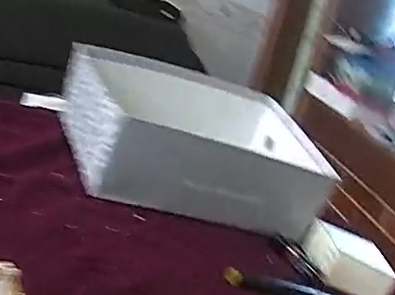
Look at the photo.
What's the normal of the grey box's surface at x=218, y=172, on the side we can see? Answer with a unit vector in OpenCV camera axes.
(0.32, 0.54, -0.77)

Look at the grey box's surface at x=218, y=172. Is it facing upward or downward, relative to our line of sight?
down

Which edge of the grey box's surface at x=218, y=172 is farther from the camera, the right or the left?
right

